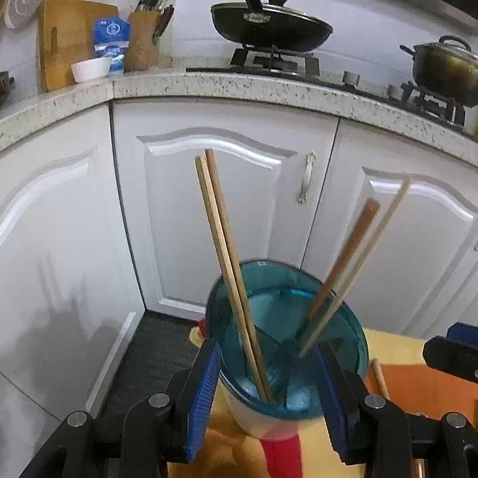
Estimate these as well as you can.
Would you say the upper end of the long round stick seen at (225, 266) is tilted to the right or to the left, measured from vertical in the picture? left
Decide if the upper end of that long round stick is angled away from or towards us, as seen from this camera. towards
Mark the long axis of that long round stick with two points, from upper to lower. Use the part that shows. (198, 156) and (256, 376)
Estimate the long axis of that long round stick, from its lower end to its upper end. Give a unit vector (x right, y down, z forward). [-0.22, -0.95, -0.22]
